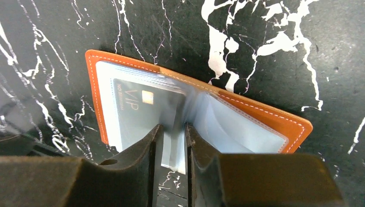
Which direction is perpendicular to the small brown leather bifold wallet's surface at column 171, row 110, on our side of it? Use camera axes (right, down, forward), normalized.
[-0.33, 0.52, -0.79]
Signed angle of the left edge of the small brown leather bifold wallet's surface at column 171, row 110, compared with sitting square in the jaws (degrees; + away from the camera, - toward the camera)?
20
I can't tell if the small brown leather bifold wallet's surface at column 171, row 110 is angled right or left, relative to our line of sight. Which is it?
Left.
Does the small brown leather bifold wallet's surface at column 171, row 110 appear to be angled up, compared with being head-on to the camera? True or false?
False.
